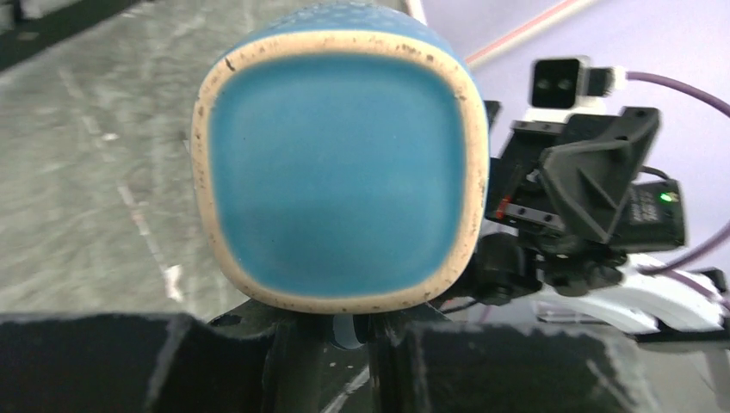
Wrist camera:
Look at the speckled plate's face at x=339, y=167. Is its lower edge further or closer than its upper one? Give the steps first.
Normal (right, down, forward): (-0.03, 0.30, -0.95)
Result: Further
